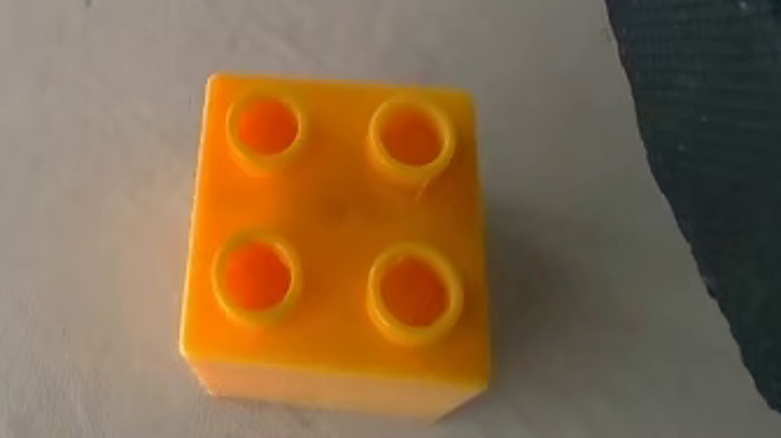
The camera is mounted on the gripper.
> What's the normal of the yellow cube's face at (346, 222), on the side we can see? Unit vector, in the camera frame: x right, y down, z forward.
x=0.05, y=-0.19, z=-0.98
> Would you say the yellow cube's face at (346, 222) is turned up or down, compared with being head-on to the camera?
up
